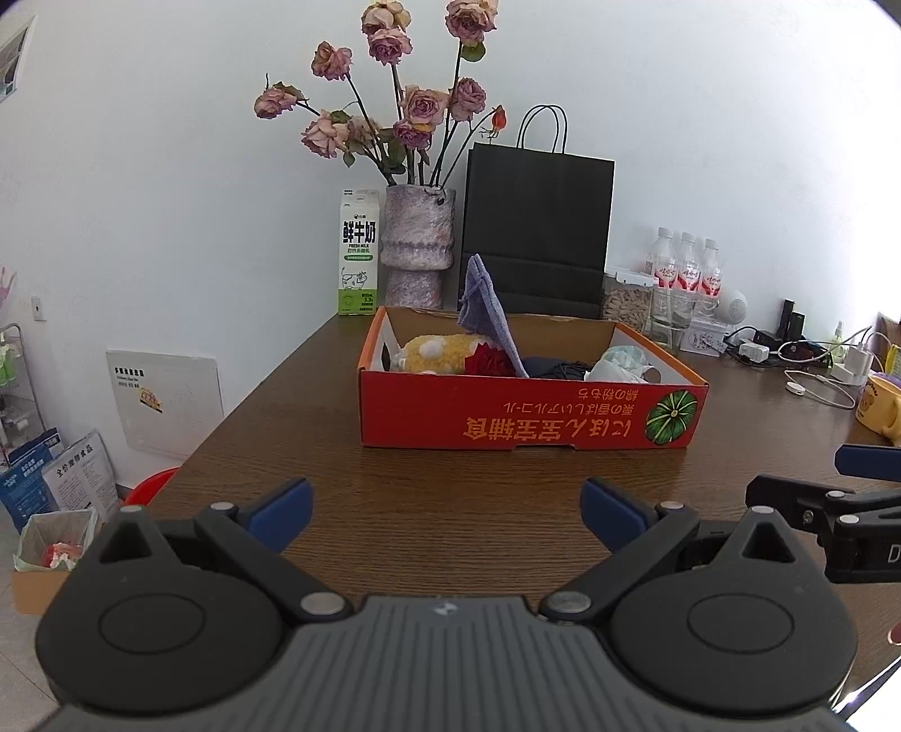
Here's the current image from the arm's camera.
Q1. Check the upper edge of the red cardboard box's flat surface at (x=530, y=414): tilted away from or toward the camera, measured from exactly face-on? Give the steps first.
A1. Normal (right, down, forward): (0.07, 0.41, -0.91)
Result: toward the camera

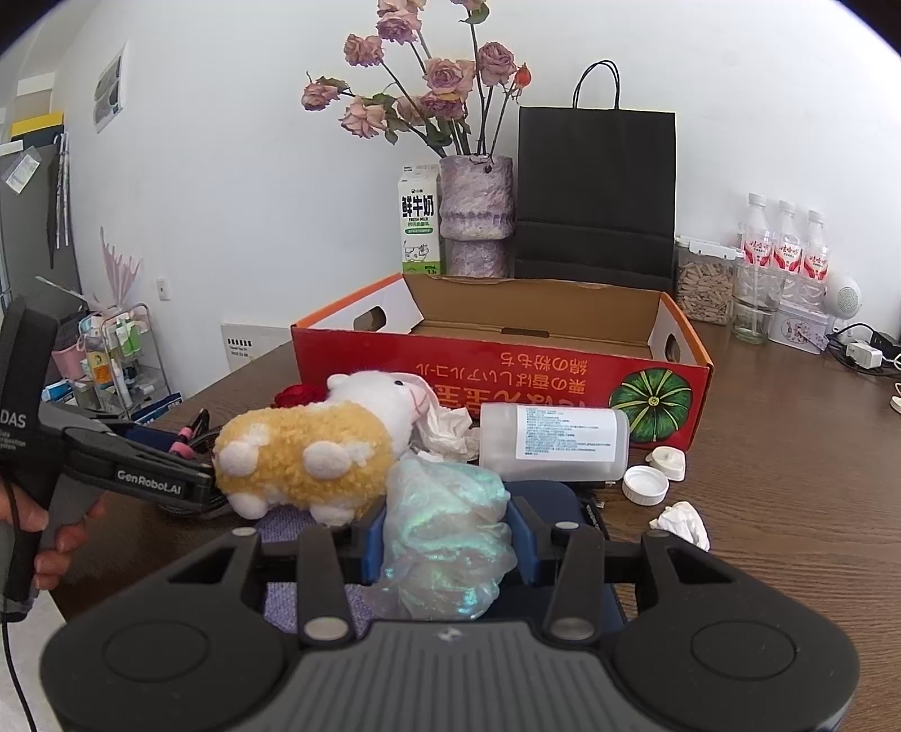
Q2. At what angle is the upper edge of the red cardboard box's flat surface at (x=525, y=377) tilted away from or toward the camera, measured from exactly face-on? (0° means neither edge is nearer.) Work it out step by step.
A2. Normal (right, down, forward): (-0.31, 0.43, -0.85)
Result: toward the camera by 27 deg

